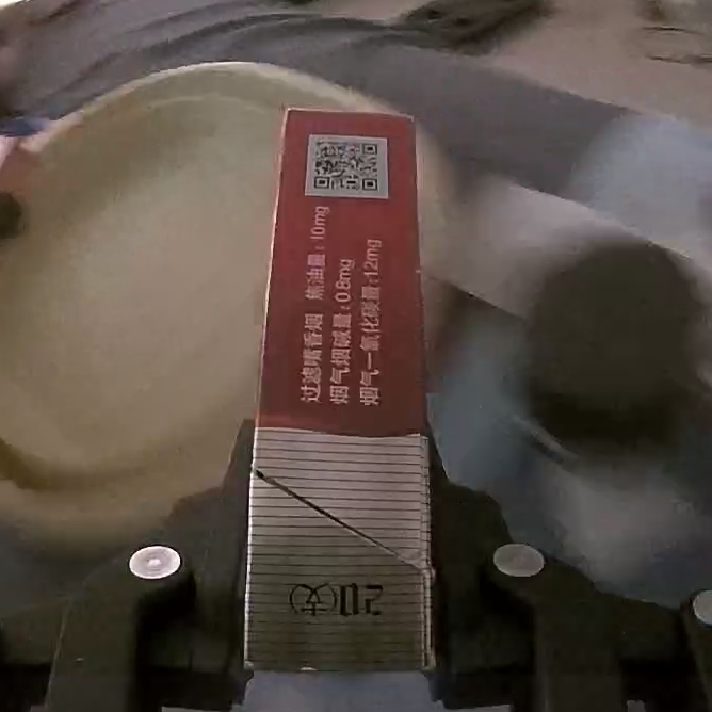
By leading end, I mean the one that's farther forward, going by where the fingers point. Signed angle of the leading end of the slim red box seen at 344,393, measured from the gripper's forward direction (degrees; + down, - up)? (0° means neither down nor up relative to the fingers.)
-45
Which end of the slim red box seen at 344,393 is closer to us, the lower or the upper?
lower
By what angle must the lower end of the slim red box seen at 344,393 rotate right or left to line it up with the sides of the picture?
turn it right by 2 degrees
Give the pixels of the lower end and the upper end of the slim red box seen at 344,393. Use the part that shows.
333,673 and 354,111
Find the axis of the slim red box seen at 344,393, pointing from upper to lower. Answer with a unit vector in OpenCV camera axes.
x=-0.03, y=0.92, z=-0.39
